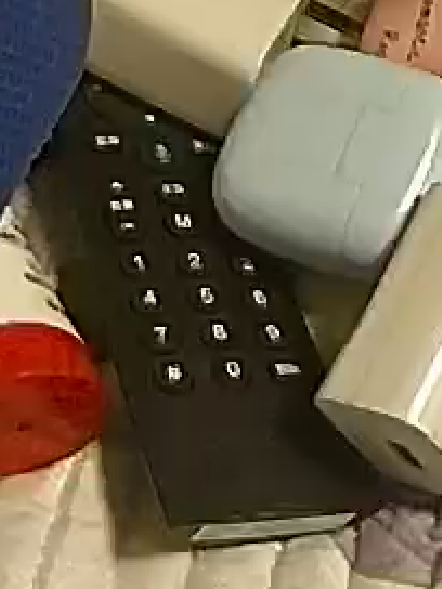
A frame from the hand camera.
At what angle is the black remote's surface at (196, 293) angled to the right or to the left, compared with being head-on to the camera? right by 2 deg
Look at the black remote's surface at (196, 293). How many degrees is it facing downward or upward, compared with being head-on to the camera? up by 33 deg
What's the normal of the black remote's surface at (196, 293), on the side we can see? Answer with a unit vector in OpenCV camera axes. (0.04, -0.55, -0.83)
